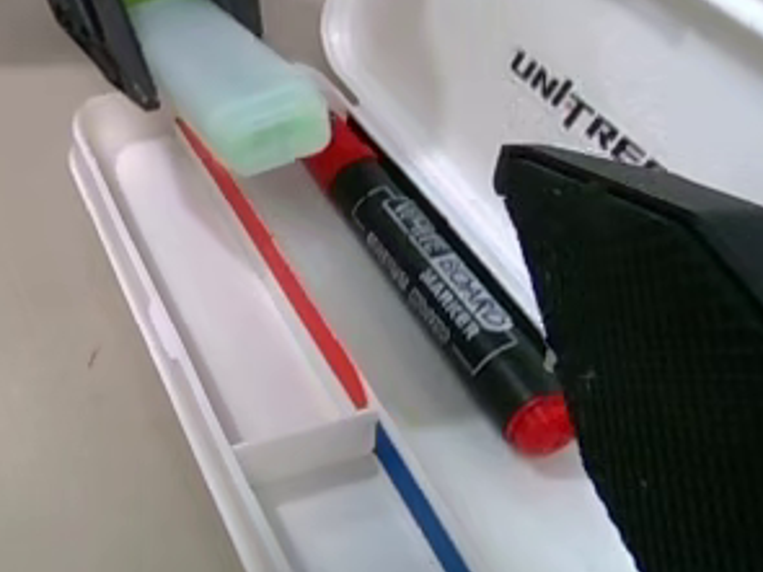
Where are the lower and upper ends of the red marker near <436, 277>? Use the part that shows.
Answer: <558, 450> and <325, 121>
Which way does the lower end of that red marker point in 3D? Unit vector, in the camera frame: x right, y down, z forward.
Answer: x=0.42, y=0.69, z=-0.59
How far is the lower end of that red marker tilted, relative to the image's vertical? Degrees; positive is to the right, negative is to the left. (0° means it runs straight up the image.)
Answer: 35
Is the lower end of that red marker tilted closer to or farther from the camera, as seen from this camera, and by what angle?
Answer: 36 degrees closer
